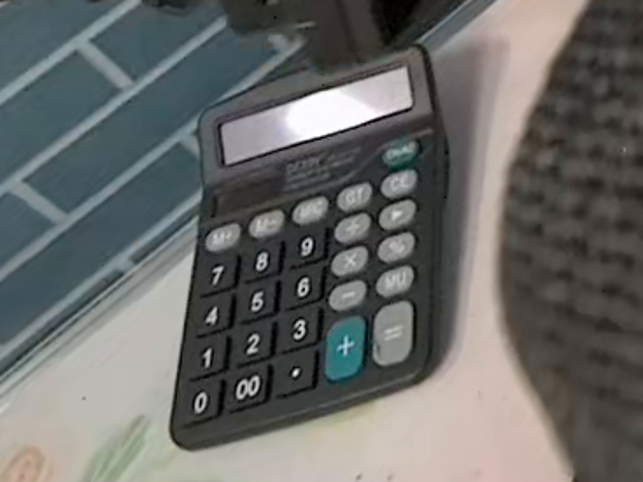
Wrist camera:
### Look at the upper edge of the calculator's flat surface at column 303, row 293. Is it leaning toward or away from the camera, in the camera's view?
away from the camera

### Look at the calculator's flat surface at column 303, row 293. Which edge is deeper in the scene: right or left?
the left edge

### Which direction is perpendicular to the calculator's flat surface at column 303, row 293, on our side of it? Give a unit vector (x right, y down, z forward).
x=-0.49, y=-0.33, z=-0.81

